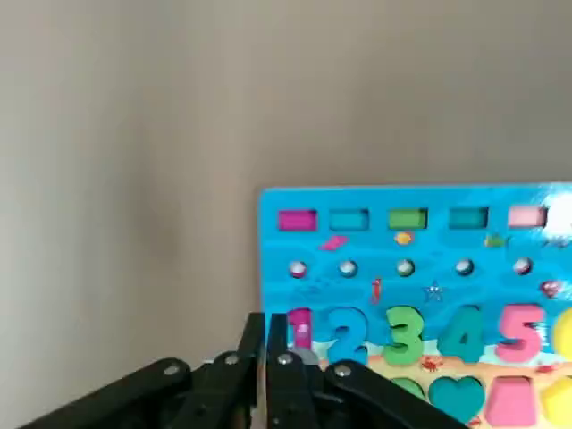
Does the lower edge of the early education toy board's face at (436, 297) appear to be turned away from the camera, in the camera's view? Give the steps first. Normal (right, down, forward): (-0.02, 0.10, -0.99)
Result: Yes.
